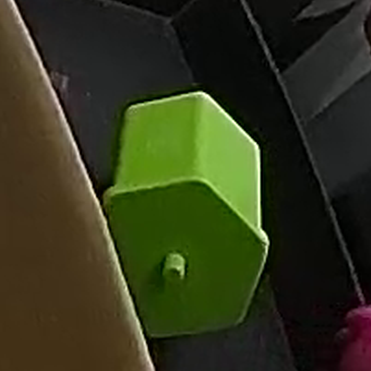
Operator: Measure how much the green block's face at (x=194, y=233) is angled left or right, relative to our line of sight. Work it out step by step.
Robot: Normal (right, down, forward): x=0.03, y=0.61, z=-0.79
Result: Right by 2 degrees
